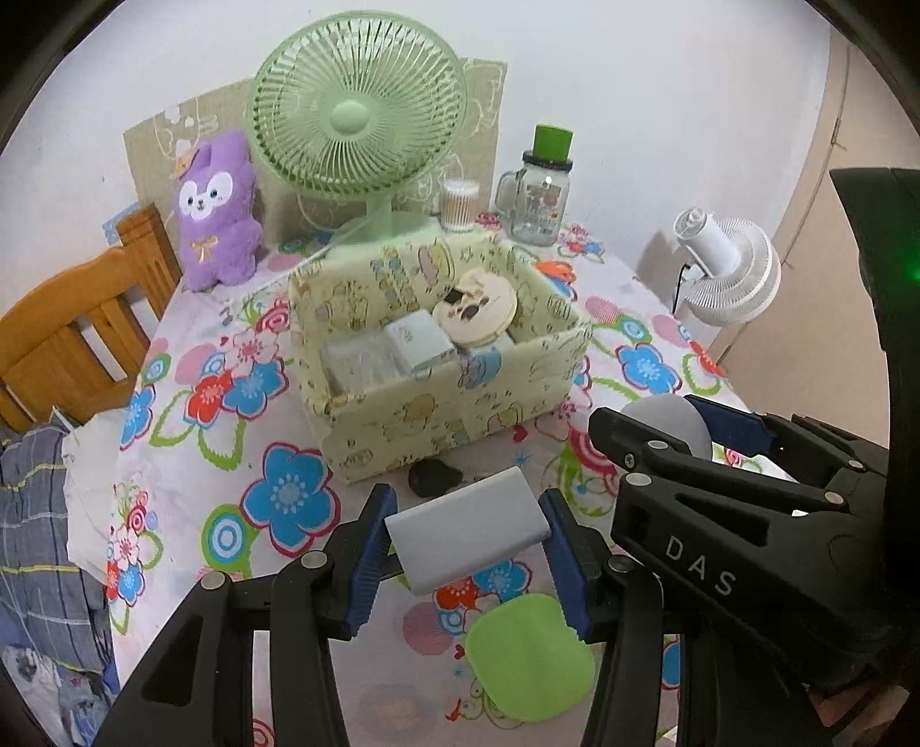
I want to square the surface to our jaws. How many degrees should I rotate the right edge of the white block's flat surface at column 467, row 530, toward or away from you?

Turn it 1 deg toward me.

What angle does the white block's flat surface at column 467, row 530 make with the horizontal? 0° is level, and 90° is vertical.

9 deg.

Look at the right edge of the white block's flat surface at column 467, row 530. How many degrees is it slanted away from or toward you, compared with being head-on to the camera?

2 deg away from me.

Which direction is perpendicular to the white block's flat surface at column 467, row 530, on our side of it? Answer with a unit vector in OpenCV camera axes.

x=0.02, y=-0.54, z=-0.84

